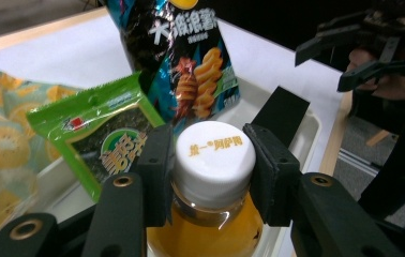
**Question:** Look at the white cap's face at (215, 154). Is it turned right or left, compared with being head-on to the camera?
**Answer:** right

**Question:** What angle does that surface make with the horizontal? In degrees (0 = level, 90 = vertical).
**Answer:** 7 degrees

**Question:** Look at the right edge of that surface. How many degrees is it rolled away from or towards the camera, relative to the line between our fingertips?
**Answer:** 2 degrees away

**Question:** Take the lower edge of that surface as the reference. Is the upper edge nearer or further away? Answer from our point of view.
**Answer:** further away

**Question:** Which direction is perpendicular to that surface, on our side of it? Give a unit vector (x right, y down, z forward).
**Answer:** [0.08, -0.69, -0.72]

